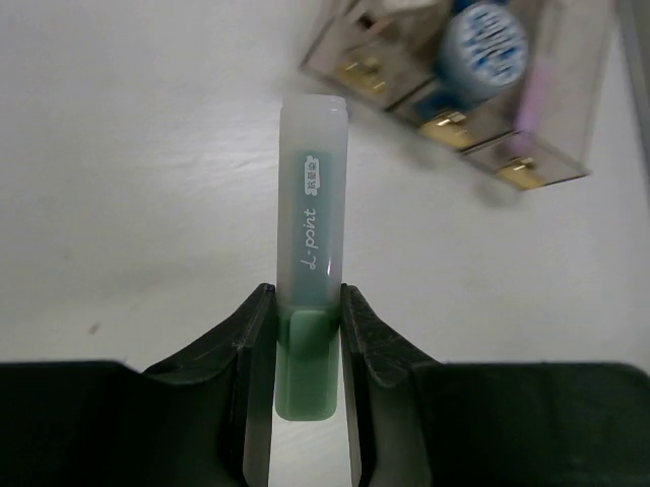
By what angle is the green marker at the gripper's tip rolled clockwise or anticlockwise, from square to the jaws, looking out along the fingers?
2 deg clockwise
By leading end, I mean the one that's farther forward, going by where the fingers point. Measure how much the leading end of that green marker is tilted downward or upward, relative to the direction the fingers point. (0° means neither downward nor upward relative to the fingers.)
46 deg up
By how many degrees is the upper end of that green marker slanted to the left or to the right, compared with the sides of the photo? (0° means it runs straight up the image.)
1 deg right
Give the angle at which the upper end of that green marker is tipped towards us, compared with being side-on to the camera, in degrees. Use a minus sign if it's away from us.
9
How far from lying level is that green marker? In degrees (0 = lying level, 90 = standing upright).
11 deg
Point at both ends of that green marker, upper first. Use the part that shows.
column 312, row 95 and column 307, row 420
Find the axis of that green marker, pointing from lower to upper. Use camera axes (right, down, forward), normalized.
x=0.02, y=-0.99, z=-0.11
